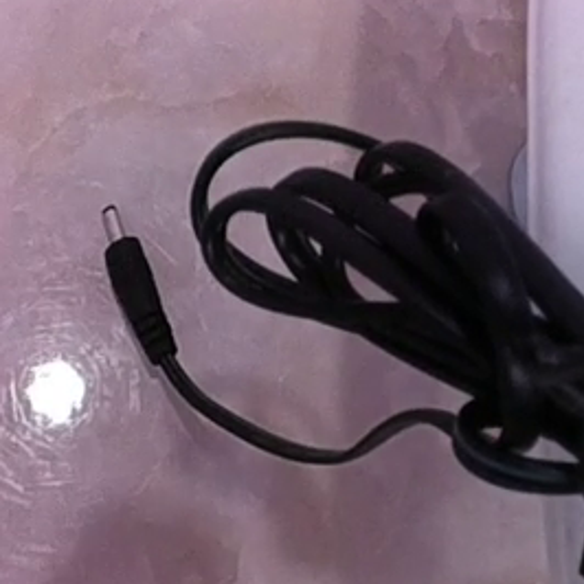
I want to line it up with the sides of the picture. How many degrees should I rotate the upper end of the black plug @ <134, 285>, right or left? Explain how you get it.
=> Ends: upper <106, 207>; lower <165, 362>
Result: Turn it 21° right
